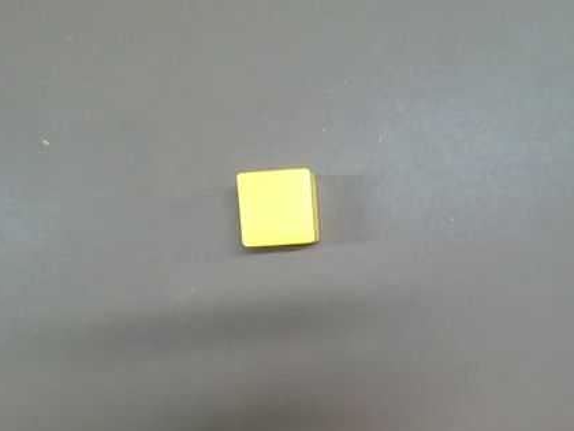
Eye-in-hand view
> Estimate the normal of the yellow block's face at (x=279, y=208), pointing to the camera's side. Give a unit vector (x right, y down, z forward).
x=-0.11, y=0.08, z=-0.99
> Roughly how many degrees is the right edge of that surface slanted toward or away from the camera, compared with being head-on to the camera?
7 degrees toward
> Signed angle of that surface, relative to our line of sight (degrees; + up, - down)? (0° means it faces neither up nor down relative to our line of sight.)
-4
